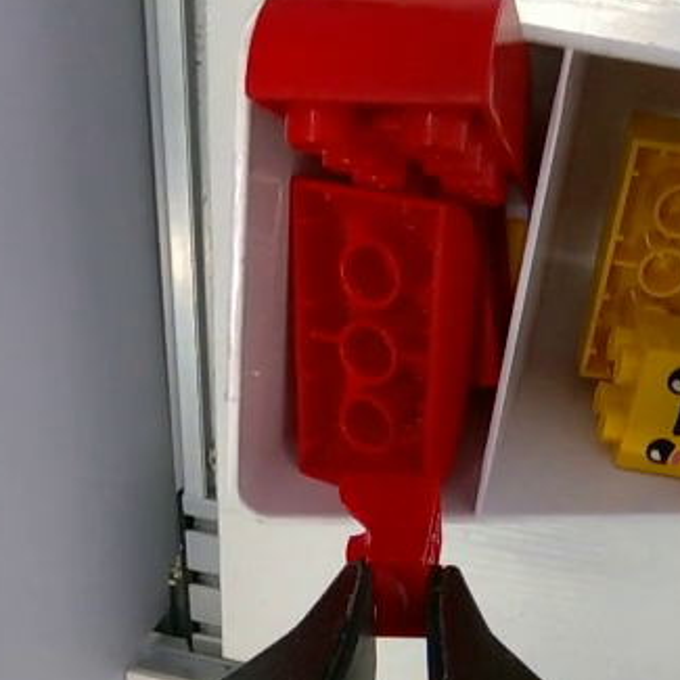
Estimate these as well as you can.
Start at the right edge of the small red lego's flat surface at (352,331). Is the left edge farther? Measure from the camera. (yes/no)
yes
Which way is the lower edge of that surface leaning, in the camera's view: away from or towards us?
away
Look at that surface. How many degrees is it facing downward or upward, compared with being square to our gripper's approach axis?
up by 22 degrees
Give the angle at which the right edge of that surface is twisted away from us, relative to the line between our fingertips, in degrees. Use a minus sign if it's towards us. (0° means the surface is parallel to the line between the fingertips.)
-20
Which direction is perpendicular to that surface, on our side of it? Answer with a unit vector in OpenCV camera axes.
[-0.45, 0.30, -0.84]
